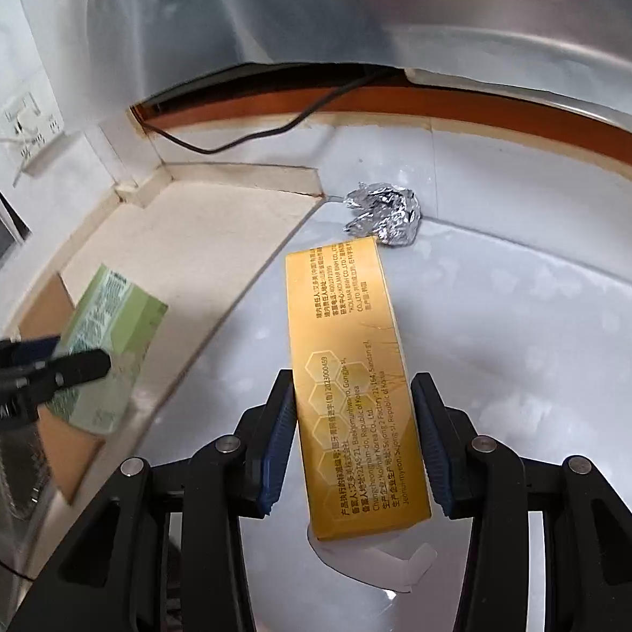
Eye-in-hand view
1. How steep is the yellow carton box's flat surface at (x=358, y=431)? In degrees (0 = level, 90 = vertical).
11 degrees
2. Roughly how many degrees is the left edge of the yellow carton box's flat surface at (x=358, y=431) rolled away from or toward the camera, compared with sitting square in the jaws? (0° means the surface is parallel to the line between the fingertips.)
4 degrees away
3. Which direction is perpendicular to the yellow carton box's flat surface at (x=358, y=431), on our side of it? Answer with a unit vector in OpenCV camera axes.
(-0.16, -0.42, -0.89)
